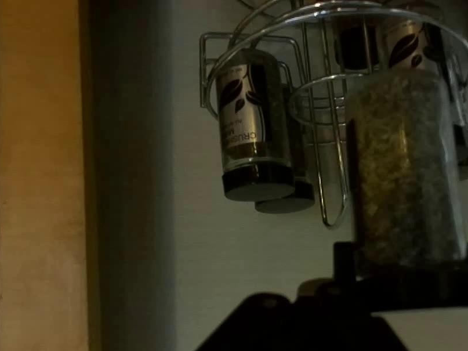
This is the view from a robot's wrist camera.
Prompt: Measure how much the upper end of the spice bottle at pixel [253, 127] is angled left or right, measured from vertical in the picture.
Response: Left by 5 degrees.

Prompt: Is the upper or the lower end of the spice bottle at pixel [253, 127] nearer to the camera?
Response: The lower end.

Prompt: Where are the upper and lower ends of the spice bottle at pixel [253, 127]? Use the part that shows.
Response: [247, 49] and [259, 201]

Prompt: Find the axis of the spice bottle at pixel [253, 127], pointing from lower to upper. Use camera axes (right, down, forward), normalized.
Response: x=-0.06, y=-0.97, z=0.23

